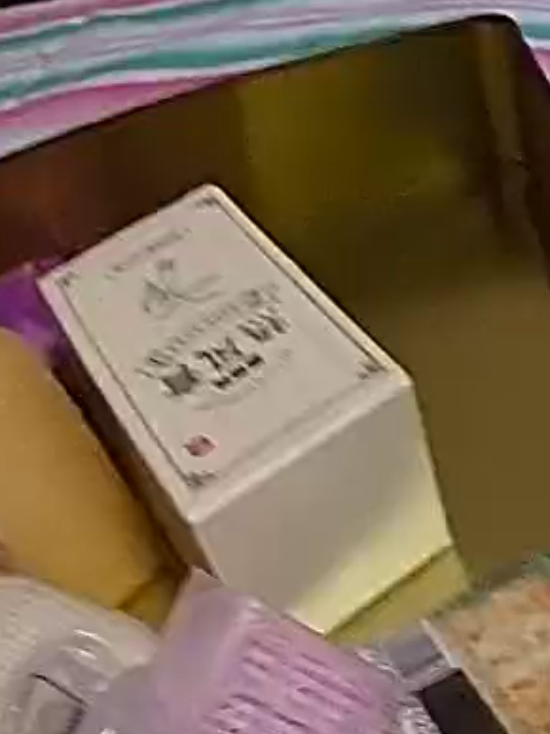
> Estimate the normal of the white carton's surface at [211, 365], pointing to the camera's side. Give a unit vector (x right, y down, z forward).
x=-0.28, y=-0.73, z=-0.63
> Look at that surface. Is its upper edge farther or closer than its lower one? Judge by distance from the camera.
Farther.
